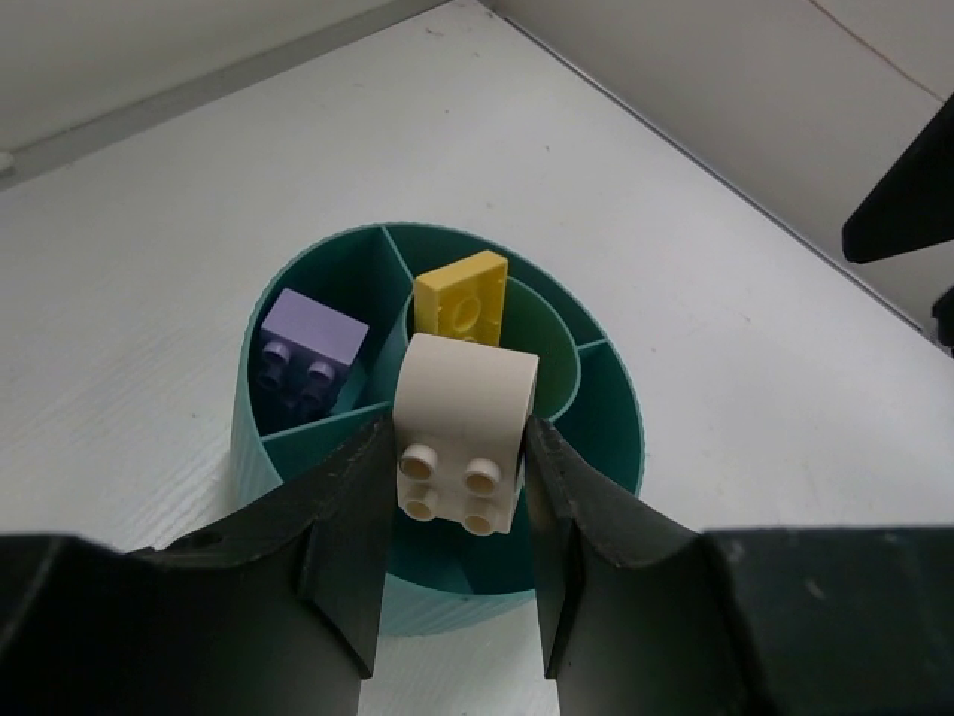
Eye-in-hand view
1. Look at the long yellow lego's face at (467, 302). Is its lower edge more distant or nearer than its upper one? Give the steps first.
Normal (right, down, forward): x=0.71, y=0.50, z=-0.50
Result: More distant.
